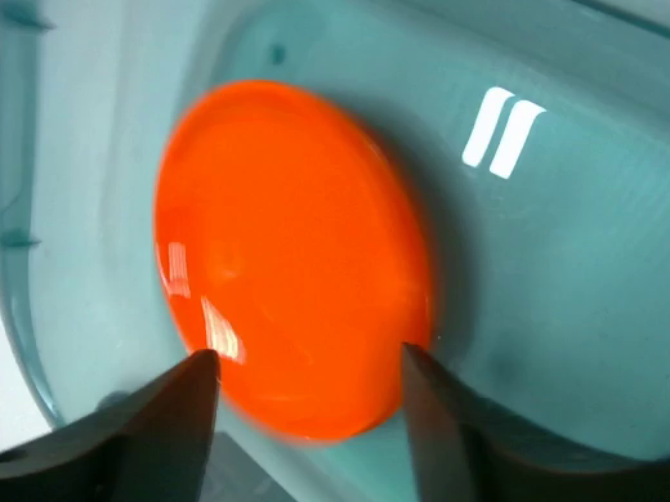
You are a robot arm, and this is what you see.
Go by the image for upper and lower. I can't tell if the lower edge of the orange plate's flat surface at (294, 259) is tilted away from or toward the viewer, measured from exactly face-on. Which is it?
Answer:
away from the viewer
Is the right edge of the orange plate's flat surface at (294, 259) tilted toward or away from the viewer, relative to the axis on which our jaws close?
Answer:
toward the viewer
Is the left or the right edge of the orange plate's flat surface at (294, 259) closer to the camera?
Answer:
the right edge
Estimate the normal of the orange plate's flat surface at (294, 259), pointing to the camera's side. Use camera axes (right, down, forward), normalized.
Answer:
[-0.56, 0.18, -0.81]
